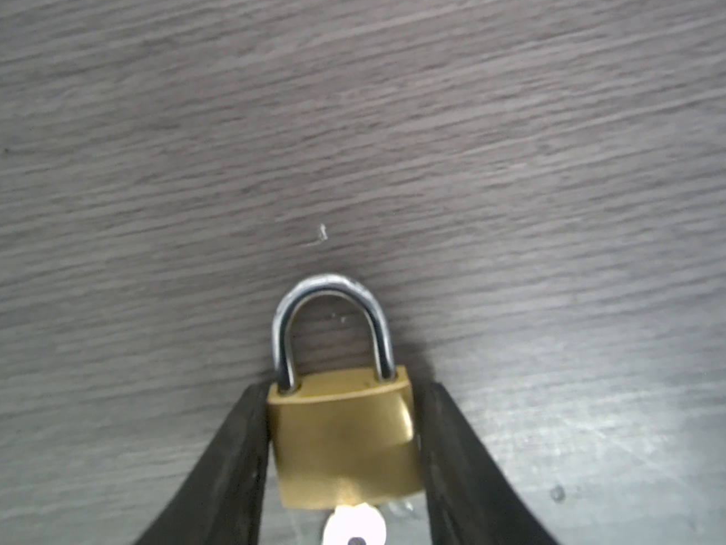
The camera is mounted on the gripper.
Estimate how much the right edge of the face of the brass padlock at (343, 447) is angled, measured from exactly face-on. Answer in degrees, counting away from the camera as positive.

-4

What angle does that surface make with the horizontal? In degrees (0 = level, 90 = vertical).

4°

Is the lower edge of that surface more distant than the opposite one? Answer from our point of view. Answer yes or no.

yes

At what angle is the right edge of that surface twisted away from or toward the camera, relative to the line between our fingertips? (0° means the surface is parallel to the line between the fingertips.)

4° toward the camera

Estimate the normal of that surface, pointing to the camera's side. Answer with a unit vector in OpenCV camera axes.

x=-0.01, y=0.22, z=-0.98

